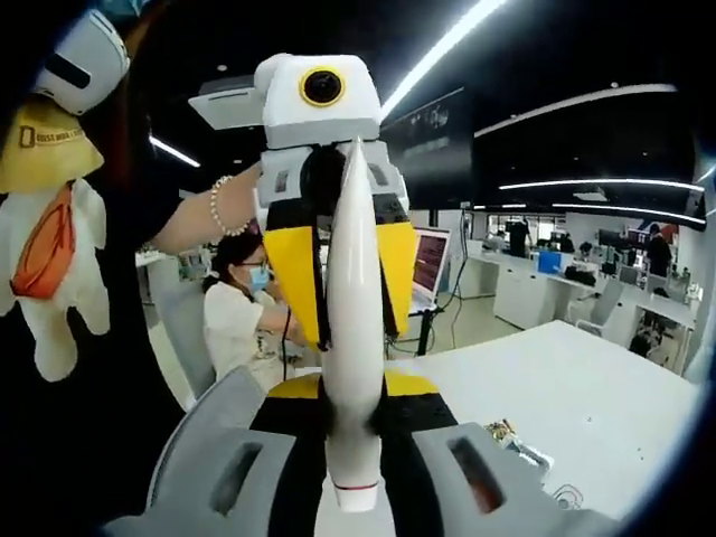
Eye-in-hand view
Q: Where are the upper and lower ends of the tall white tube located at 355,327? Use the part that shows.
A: 357,139 and 352,511
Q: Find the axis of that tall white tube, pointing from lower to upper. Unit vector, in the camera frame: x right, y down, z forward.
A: [0.01, -1.00, 0.00]
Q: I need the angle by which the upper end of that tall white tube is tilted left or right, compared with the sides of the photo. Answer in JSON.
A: {"direction": "right", "degrees": 1}
